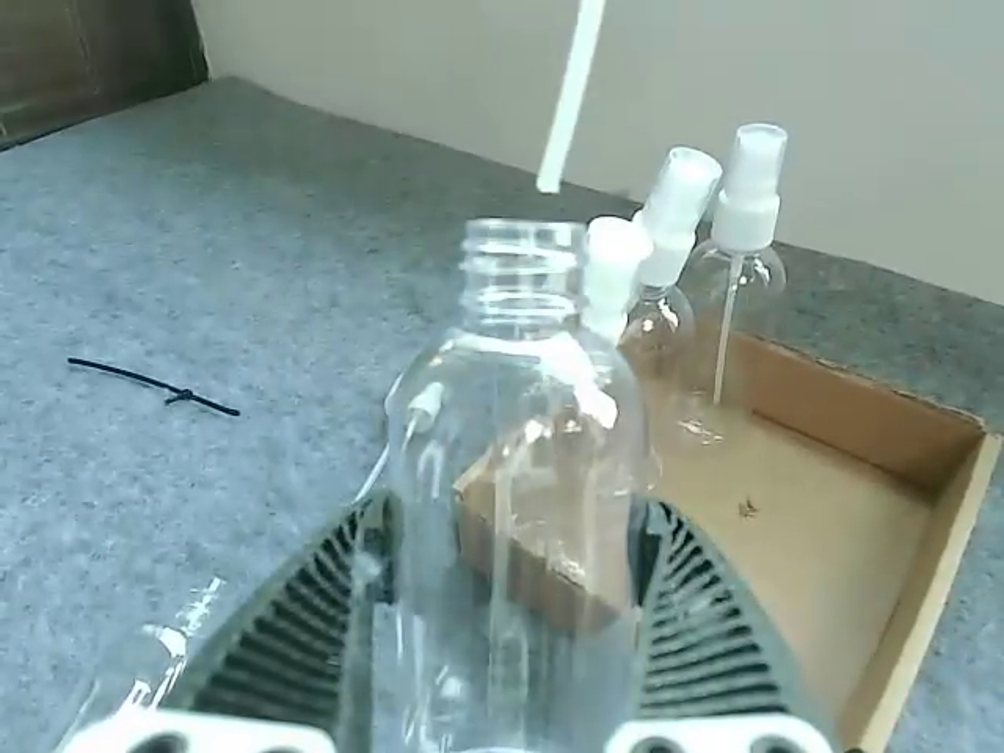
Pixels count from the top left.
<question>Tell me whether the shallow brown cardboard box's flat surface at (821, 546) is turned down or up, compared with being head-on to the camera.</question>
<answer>up</answer>
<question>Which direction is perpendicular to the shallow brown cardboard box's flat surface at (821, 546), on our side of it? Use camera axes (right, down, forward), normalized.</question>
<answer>(-0.03, -0.75, -0.66)</answer>
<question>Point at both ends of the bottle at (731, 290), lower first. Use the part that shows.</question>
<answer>(704, 443) and (761, 124)</answer>
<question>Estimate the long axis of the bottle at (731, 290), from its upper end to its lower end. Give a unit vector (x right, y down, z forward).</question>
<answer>(0.06, 0.77, 0.64)</answer>
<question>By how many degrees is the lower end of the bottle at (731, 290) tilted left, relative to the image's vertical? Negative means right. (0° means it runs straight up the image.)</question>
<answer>10</answer>
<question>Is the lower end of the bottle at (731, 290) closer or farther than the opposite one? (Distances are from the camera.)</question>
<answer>farther</answer>
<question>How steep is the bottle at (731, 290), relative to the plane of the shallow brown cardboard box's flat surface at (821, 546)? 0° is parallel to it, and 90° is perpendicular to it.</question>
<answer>88 deg</answer>
